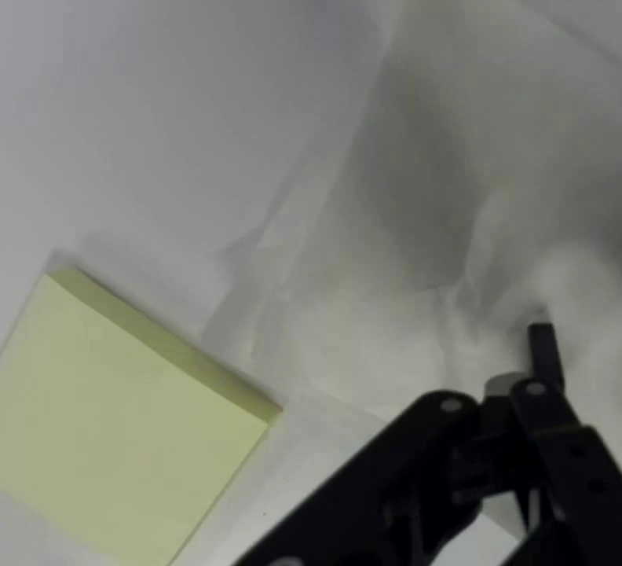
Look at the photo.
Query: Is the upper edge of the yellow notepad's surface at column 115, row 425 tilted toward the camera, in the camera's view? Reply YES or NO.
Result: YES
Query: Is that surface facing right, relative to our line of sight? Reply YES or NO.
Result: NO
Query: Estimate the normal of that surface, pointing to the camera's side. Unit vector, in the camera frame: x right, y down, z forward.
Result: x=-0.37, y=0.28, z=-0.89
